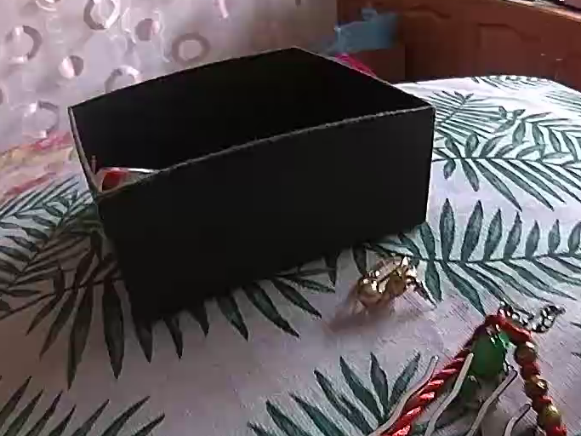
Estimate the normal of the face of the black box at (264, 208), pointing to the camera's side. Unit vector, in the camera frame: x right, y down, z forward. x=0.43, y=0.46, z=-0.78
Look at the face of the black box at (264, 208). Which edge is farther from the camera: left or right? Right
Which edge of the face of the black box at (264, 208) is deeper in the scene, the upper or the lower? Lower
